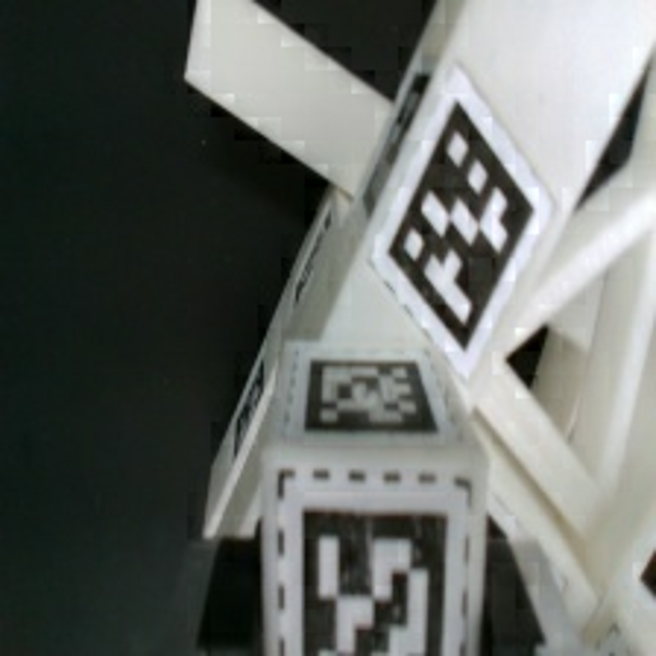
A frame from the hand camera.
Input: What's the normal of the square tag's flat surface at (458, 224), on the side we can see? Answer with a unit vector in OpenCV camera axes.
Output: [-0.04, 0.30, -0.95]
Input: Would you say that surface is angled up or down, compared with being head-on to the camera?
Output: down
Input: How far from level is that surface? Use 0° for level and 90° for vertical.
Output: 3°
